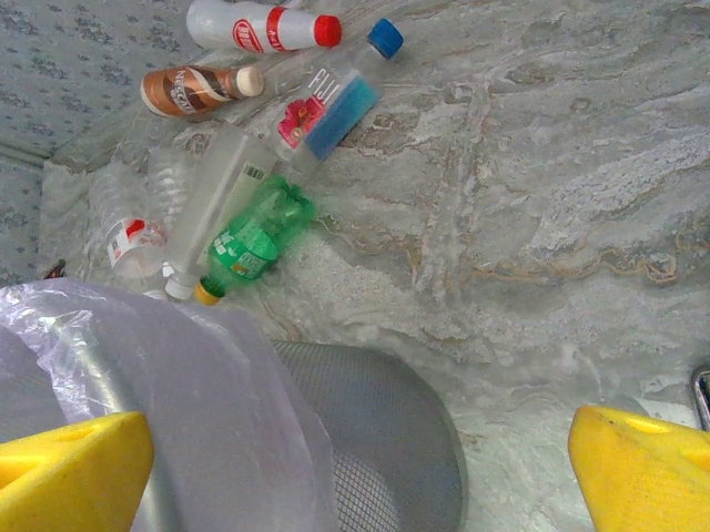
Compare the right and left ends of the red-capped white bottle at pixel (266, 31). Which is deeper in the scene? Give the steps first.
Ends: right (341, 32); left (187, 31)
Axis, left to right (right, down, forward): x=0.90, y=0.22, z=-0.38
Result: left
